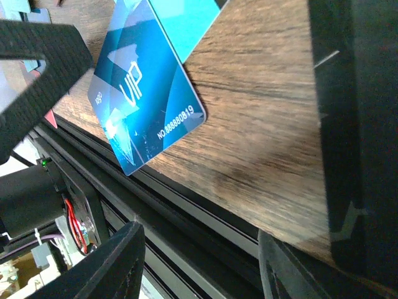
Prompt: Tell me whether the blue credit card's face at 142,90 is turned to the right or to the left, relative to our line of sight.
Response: Left.

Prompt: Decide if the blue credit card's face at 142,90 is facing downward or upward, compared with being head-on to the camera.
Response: Down.

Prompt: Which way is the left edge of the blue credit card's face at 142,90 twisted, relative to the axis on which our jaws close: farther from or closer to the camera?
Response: Farther.

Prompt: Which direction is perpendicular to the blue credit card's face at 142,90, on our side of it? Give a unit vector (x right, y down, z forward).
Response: (-0.72, 0.33, -0.61)

